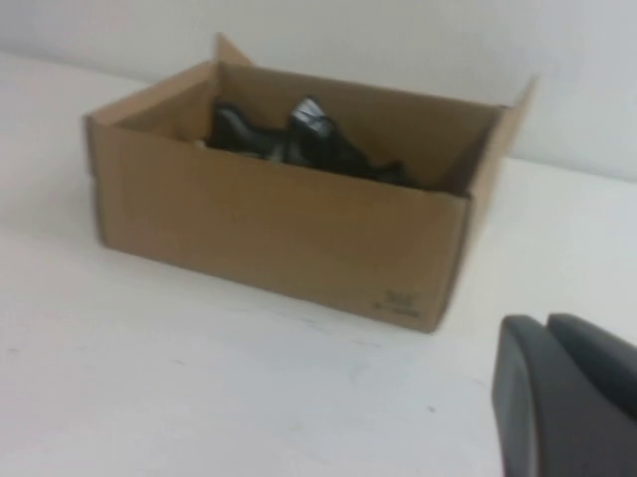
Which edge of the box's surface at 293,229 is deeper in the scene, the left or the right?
the left edge
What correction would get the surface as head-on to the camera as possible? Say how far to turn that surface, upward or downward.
turn it 33° upward
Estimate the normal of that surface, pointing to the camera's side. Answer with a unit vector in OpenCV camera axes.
[-0.39, 0.50, -0.77]
